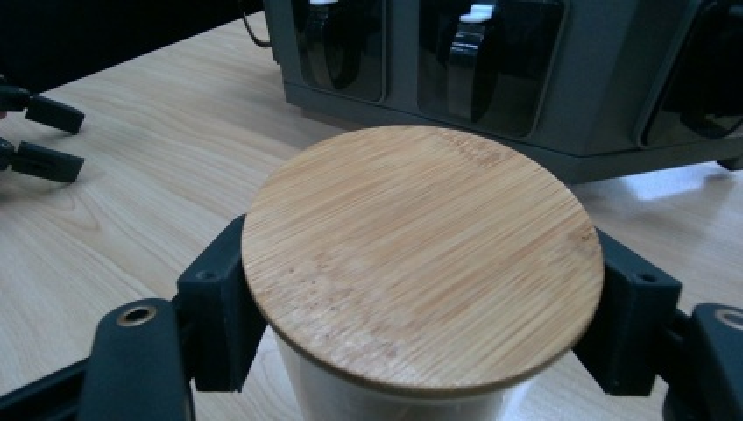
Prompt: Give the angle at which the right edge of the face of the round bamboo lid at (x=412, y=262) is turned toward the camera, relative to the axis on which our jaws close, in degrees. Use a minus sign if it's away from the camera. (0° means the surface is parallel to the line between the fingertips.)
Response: 0

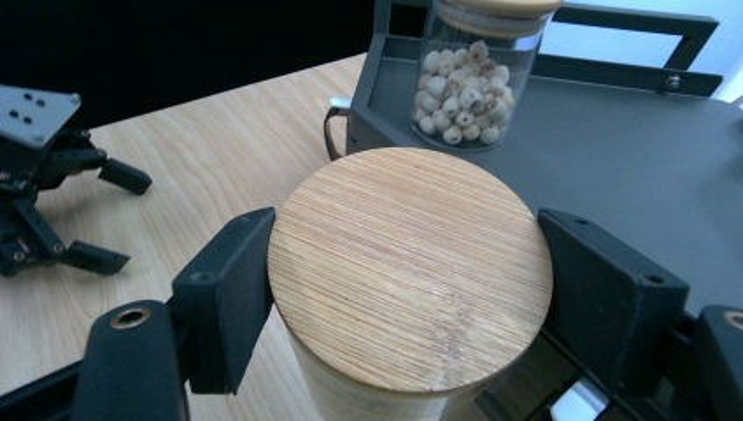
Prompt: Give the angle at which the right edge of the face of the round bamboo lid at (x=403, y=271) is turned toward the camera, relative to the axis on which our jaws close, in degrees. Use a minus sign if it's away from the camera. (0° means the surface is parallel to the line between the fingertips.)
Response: -2

